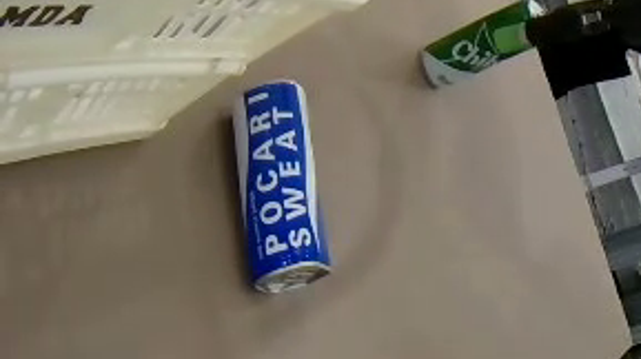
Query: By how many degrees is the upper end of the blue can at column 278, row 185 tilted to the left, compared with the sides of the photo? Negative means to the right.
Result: 6
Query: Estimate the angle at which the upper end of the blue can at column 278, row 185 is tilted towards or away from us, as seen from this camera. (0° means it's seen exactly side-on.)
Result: away by 22 deg
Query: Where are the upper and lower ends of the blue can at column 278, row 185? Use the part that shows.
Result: column 269, row 82 and column 292, row 289
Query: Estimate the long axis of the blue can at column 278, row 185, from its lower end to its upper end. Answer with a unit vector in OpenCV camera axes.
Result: [-0.15, -0.92, 0.37]
